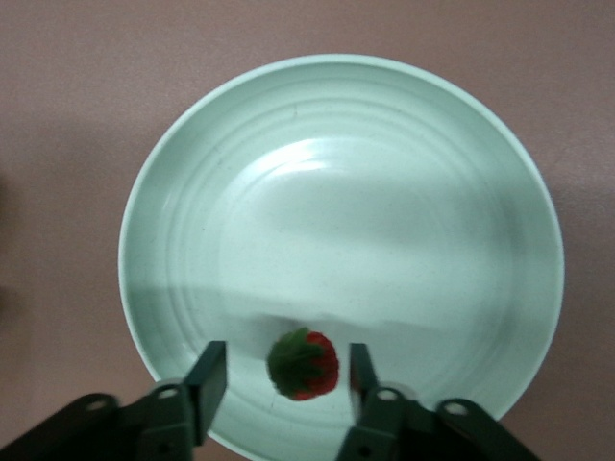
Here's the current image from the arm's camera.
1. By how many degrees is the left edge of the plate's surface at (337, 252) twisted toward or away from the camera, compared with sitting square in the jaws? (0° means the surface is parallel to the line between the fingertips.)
Away by 6°
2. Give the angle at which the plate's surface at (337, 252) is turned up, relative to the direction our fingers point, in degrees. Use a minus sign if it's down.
-6
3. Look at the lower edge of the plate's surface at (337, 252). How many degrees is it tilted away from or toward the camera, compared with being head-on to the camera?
Away by 14°
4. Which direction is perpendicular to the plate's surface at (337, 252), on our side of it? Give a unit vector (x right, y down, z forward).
x=-0.11, y=0.18, z=-0.98
